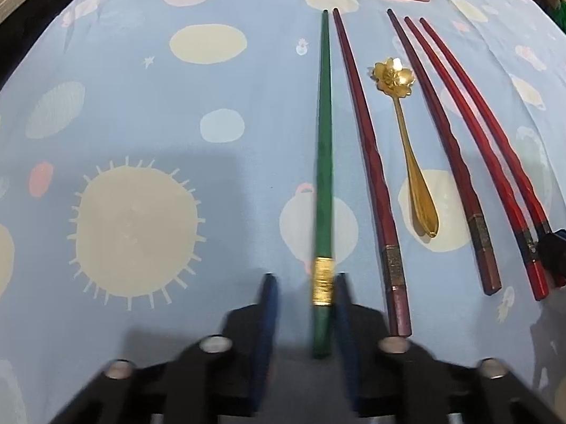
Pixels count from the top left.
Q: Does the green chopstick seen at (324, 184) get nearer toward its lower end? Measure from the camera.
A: yes
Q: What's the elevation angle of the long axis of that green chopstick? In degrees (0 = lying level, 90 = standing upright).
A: 0 deg
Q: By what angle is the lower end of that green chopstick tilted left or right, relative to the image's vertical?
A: left by 1 deg
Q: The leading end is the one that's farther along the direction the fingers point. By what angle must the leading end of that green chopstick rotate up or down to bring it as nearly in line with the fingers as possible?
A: turn it down by 45 deg
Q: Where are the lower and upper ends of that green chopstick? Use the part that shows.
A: (319, 359) and (325, 10)
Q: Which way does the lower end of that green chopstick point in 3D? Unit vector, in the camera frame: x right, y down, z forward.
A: [-0.08, 0.89, -0.45]
